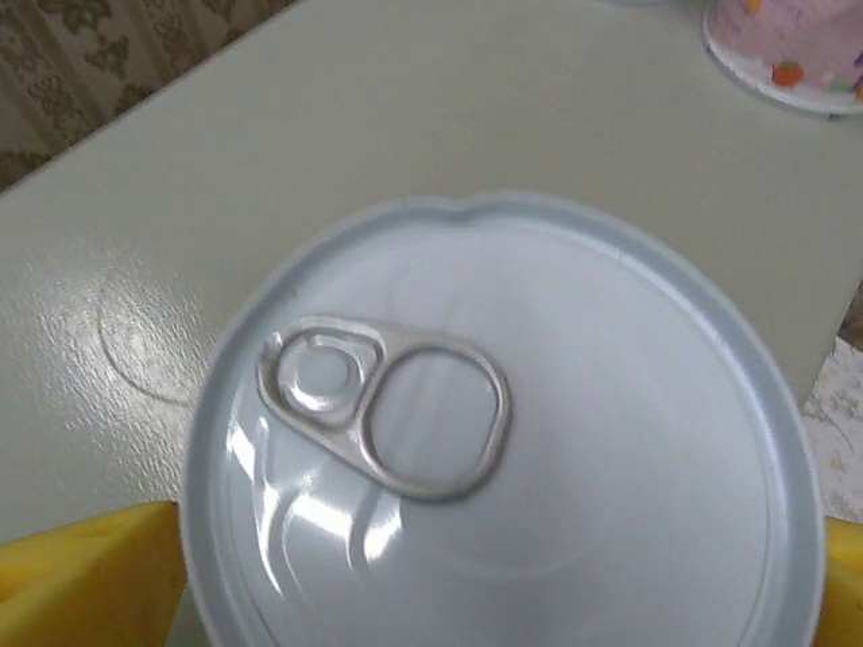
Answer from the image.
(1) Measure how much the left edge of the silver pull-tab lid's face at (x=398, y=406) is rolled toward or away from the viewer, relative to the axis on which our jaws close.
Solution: 3° away from the viewer
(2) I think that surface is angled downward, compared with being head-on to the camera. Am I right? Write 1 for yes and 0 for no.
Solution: 0
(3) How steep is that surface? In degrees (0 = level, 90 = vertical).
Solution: 6°
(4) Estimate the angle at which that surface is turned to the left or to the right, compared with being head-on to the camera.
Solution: 7° to the left
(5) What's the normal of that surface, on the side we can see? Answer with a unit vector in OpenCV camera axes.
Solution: (-0.07, -0.43, -0.90)
